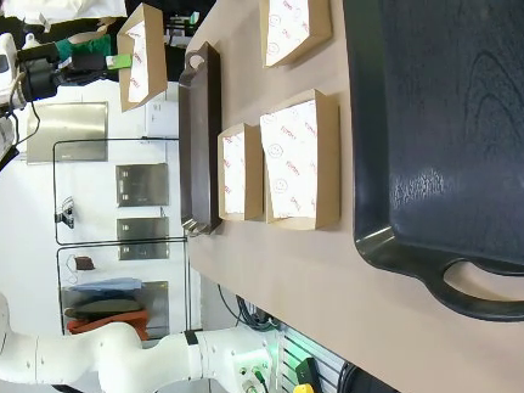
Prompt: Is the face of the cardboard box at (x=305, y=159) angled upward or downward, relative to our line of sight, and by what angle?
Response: down by 4°

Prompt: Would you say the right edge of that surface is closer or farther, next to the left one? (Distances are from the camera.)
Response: closer

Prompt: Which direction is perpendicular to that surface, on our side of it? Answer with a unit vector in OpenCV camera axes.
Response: (-0.92, 0.08, -0.37)

